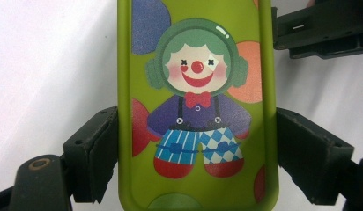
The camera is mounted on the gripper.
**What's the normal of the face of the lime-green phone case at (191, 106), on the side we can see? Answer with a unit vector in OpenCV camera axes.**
(0.05, -0.04, -1.00)

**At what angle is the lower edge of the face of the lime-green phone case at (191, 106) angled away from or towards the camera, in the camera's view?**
2° towards.

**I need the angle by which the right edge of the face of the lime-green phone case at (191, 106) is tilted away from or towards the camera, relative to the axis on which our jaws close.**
2° away.

